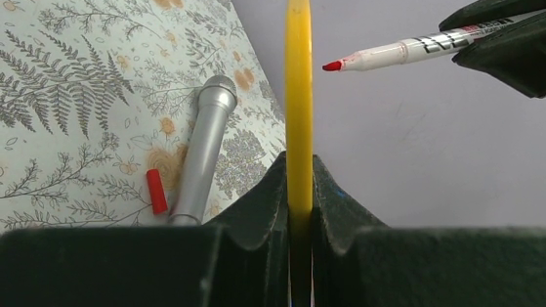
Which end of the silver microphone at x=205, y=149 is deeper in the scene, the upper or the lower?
The upper end
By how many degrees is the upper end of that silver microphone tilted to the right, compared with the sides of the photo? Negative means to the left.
15
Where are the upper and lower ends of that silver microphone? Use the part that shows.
x=225, y=76 and x=183, y=227
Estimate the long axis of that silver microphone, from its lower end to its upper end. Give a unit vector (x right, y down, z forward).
(0.07, -0.74, 0.67)
